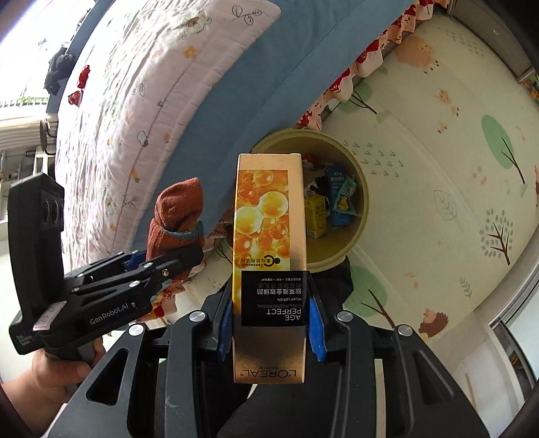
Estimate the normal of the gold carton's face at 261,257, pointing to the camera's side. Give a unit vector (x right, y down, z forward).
[0.03, -0.24, -0.97]

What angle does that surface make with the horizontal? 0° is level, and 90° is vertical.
34 degrees

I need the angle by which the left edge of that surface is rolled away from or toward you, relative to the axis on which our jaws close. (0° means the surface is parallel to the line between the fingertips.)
toward me by 1 degree

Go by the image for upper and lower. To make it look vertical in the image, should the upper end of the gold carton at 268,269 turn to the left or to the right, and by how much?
0 degrees

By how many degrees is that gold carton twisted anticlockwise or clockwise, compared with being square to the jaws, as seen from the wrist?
0 degrees

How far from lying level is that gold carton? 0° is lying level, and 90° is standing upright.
20 degrees

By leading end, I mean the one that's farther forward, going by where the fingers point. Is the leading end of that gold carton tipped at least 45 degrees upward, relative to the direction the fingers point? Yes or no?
yes

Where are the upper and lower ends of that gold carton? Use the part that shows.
268,153 and 268,384

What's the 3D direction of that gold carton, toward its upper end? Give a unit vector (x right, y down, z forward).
[0.00, -0.97, 0.24]

